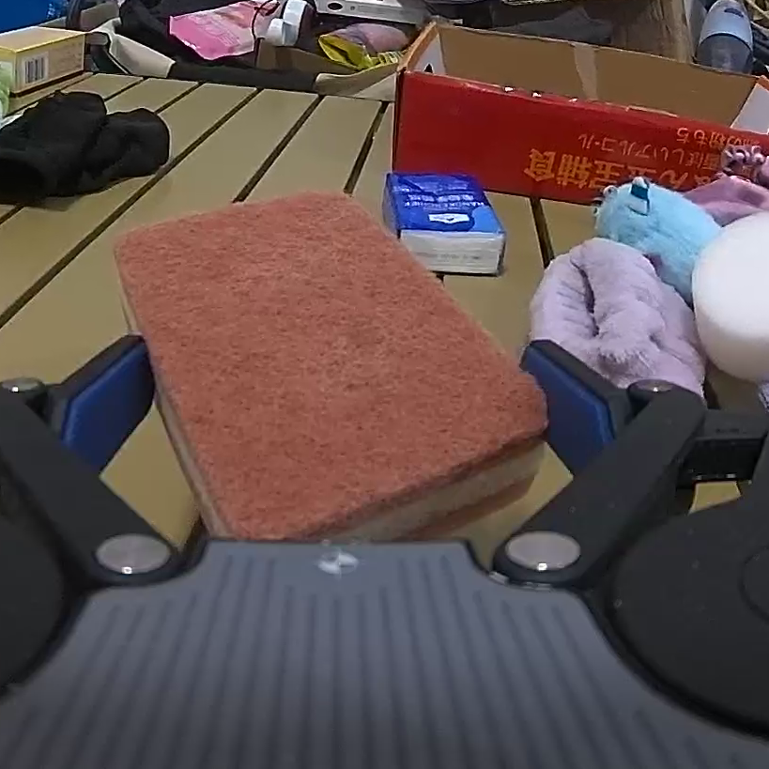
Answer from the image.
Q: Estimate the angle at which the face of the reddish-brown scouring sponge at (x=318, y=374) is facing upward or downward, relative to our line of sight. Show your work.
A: Normal (right, down, forward): x=0.06, y=-0.66, z=-0.75
Result: Upward by 42°.
